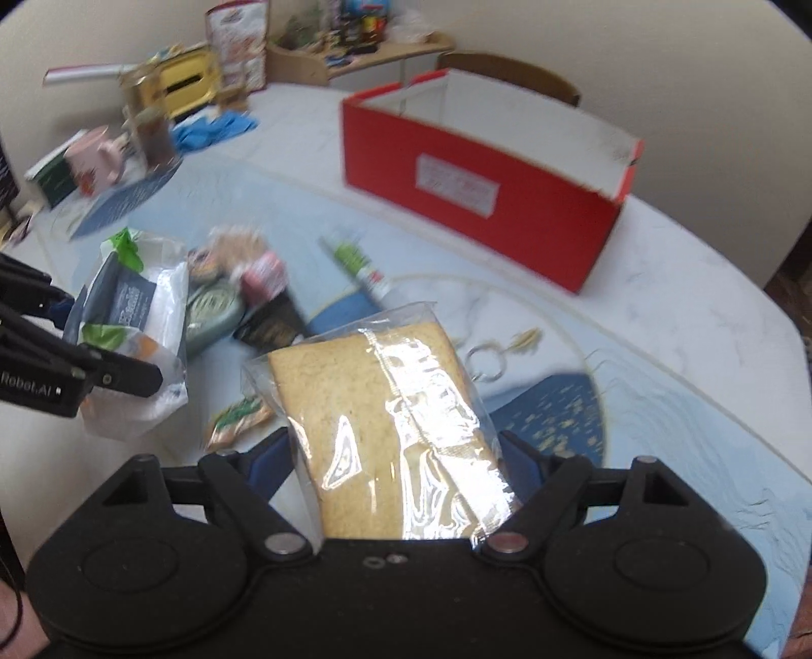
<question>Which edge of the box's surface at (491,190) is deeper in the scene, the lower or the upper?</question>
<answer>lower</answer>
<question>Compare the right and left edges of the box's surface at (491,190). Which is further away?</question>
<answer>left</answer>
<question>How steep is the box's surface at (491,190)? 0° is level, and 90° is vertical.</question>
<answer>87 degrees</answer>
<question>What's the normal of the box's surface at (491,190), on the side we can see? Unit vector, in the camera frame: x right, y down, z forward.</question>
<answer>x=-0.59, y=0.66, z=-0.47</answer>
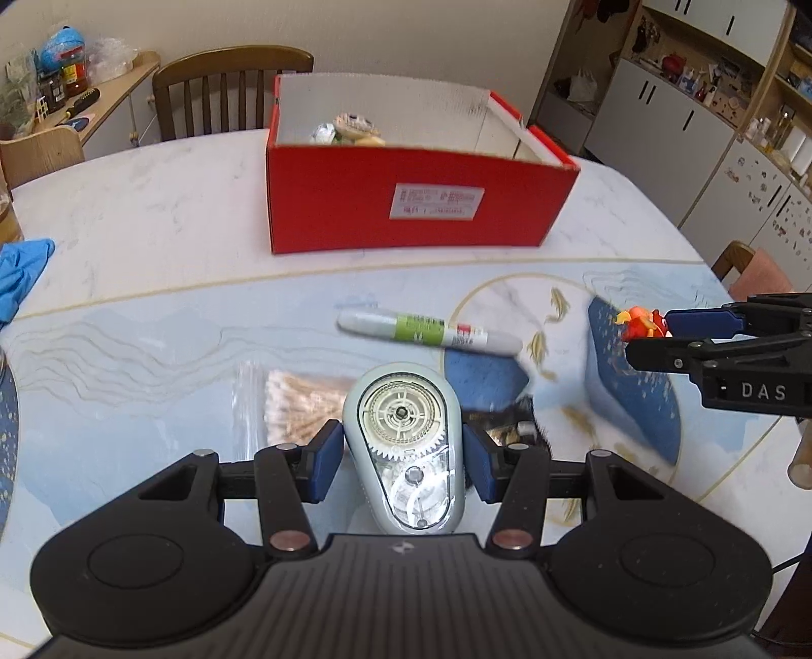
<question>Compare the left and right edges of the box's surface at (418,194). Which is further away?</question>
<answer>right</answer>
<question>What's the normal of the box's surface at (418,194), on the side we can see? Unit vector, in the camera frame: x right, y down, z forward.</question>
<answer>x=0.23, y=0.83, z=-0.51</answer>
